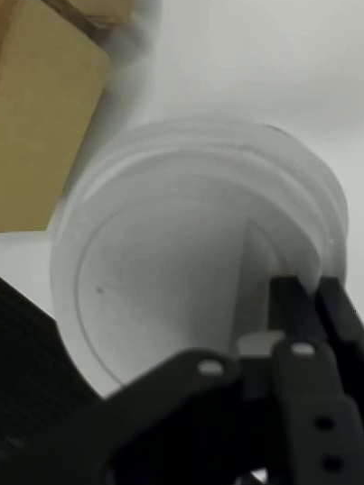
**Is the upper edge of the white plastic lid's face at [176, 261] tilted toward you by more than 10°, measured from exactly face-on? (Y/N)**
Y

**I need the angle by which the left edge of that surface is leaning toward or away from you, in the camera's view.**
13° away

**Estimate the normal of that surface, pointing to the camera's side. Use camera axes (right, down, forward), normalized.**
(-0.21, 0.32, -0.92)

